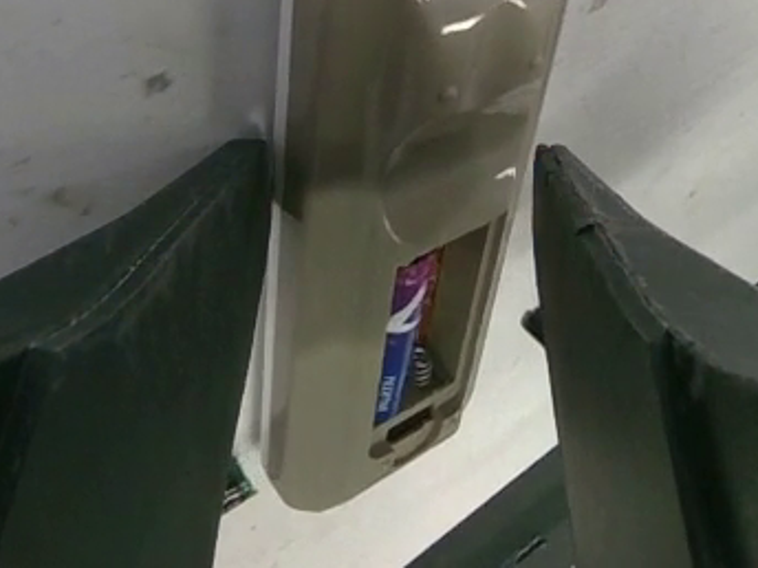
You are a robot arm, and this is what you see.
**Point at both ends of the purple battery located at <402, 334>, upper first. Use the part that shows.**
<419, 249> and <383, 423>

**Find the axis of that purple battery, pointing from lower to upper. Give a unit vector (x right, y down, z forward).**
(0.13, -0.71, -0.69)

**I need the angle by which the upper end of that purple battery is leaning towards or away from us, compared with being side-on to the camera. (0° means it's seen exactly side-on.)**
46° towards us

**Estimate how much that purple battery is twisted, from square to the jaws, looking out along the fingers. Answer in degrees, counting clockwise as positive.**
10

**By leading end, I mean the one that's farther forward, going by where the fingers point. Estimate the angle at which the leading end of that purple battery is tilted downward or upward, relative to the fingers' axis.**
69° upward

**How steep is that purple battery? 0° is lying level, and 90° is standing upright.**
2°

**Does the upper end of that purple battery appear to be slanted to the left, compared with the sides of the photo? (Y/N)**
N

